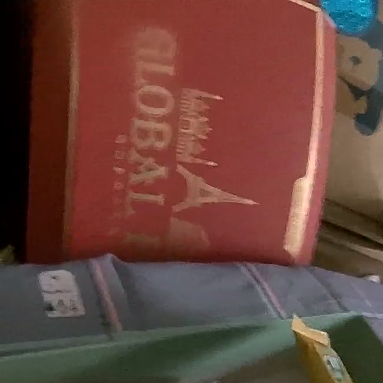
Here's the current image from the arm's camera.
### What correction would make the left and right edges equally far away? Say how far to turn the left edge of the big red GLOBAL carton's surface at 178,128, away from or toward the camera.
turn it away from the camera by 18 degrees

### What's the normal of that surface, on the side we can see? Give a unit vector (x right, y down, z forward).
(0.34, 0.14, -0.93)

